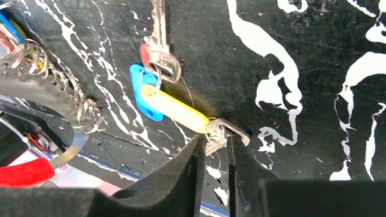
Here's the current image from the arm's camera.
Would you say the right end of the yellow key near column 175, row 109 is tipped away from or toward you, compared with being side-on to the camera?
toward me

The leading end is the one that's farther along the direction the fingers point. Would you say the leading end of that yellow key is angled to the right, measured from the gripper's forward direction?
no

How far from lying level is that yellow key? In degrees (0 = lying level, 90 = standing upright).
2 deg

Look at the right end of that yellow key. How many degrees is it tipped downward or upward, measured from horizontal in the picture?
29 deg downward

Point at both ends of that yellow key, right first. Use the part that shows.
column 210, row 128 and column 139, row 89

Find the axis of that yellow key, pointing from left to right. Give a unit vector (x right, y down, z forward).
x=0.85, y=0.46, z=-0.25

